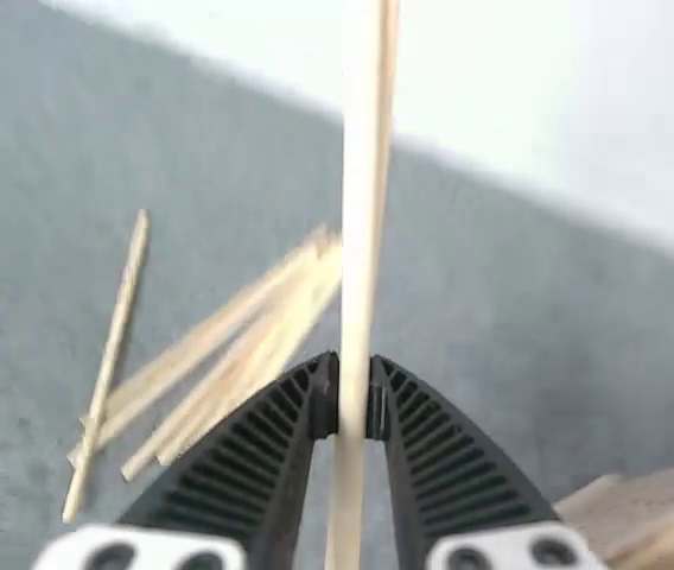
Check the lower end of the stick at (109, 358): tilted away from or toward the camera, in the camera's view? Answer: toward
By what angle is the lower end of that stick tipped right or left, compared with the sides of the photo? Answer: 14 deg left
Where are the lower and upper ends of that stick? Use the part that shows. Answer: (69, 522) and (146, 211)
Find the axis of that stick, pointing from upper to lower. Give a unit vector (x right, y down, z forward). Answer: [-0.08, 0.91, -0.40]
